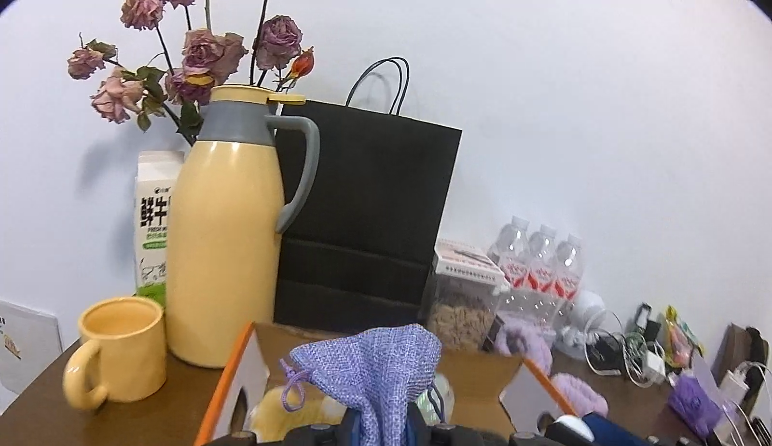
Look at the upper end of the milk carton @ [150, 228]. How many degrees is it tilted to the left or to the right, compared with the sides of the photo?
to the right by 3°

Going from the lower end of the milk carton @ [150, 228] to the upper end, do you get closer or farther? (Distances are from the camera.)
closer

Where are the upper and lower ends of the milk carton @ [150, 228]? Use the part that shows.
[158, 150] and [150, 307]

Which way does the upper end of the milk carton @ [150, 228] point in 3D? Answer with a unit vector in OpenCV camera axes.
[0.19, -0.98, -0.09]

